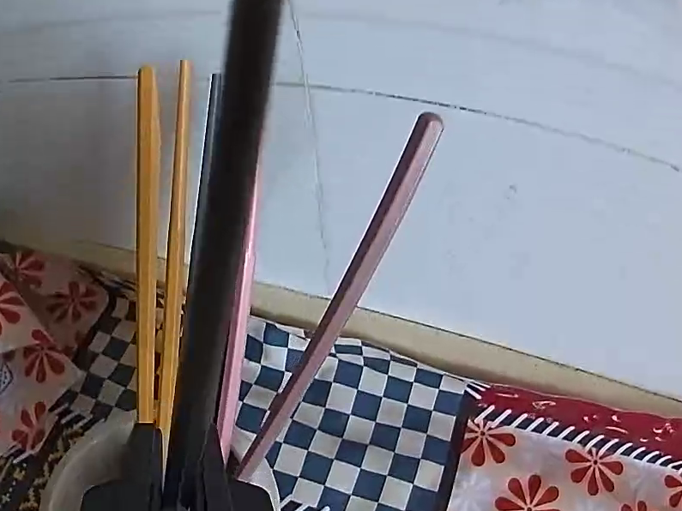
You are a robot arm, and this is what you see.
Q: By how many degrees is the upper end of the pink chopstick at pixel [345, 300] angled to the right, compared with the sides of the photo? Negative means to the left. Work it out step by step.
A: Ends: upper [436, 114]; lower [239, 478]
Result: 28
